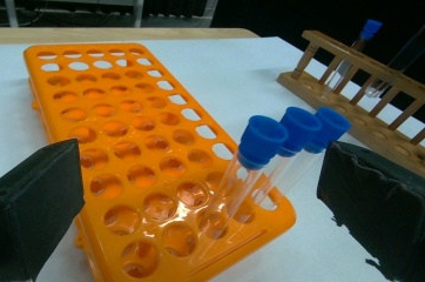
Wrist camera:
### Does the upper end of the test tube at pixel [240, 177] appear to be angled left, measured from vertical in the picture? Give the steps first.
Ends: upper [273, 120]; lower [207, 234]
Result: Nope

